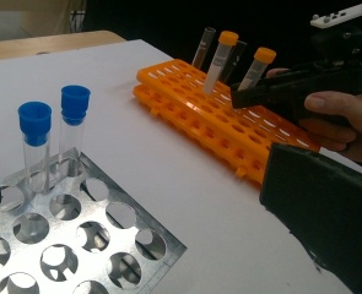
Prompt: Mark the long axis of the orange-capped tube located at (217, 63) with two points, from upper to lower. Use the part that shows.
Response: (231, 31) and (205, 93)

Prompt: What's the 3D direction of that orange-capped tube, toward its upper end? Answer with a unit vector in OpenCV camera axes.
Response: x=0.31, y=-0.76, z=-0.57

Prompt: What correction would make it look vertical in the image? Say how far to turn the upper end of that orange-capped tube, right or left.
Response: Turn it 23° left

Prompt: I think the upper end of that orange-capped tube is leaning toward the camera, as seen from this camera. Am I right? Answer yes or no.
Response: Yes

